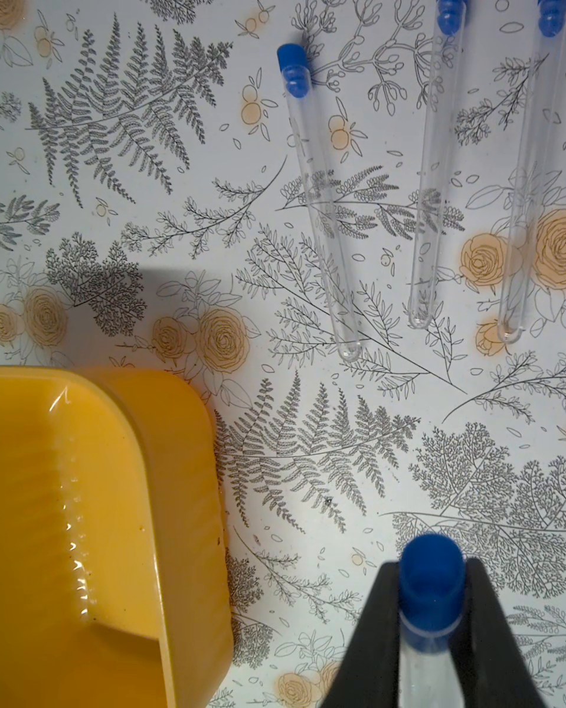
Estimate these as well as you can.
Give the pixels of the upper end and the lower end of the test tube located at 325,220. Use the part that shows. 291,43 and 352,360
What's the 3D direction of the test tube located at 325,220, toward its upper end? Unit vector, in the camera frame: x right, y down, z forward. (-0.21, -0.98, -0.02)
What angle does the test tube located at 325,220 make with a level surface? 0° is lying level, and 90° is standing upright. 1 degree
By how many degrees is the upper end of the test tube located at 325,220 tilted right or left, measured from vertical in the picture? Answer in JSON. {"direction": "left", "degrees": 11}
